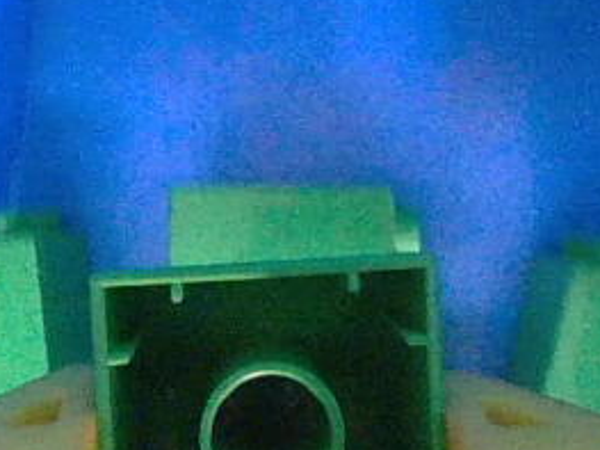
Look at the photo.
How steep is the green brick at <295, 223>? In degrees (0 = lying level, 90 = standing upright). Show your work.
Ends: right <419, 217>; left <171, 230>
Axis, left to right (right, down, forward): (1.00, -0.05, 0.05)
Up: (-0.04, 0.03, -1.00)
Result: 6 degrees
